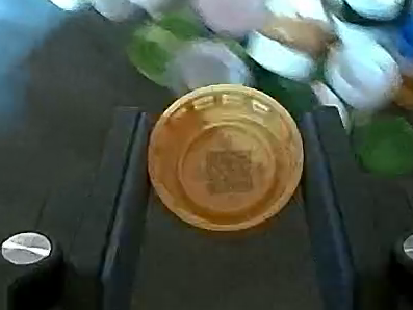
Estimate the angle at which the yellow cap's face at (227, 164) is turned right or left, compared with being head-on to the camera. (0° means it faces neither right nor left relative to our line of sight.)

Left by 4 deg

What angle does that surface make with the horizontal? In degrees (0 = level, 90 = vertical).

26 deg

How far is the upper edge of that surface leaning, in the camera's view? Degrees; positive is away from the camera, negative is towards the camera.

6

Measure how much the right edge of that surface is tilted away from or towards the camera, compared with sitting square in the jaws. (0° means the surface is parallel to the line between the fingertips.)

Towards by 5 deg

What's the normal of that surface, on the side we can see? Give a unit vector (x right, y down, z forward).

(-0.10, -0.12, -0.99)

